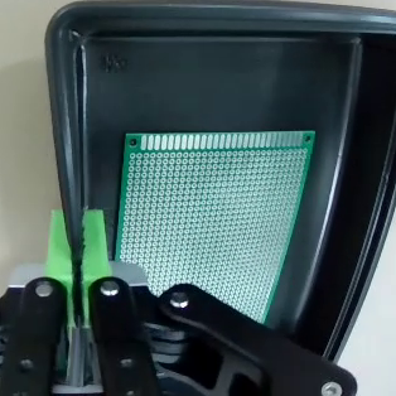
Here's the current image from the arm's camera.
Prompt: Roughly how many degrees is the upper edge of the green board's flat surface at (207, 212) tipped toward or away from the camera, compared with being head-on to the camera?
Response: 32 degrees toward

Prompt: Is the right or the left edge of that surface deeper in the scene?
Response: Right

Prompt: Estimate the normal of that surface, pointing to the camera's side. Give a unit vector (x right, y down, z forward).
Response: x=0.32, y=0.47, z=-0.82

